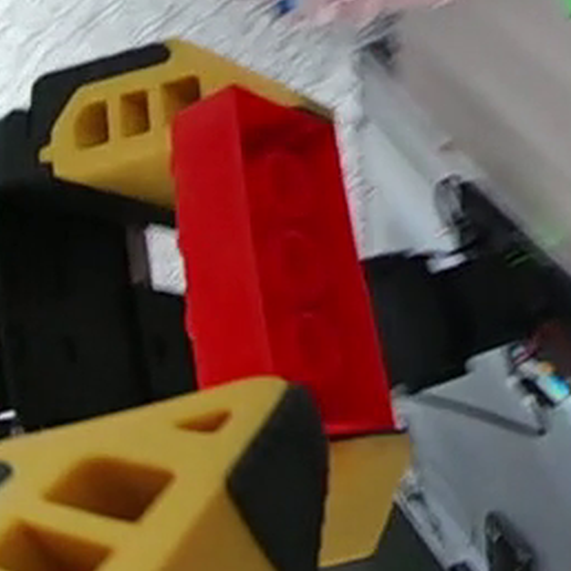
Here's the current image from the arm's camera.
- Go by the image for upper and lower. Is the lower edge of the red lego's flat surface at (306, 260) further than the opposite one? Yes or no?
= No.
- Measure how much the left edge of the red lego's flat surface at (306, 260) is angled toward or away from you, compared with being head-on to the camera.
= 39 degrees toward me.
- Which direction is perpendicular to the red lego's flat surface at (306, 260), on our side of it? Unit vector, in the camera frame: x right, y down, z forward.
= x=0.58, y=-0.29, z=-0.76
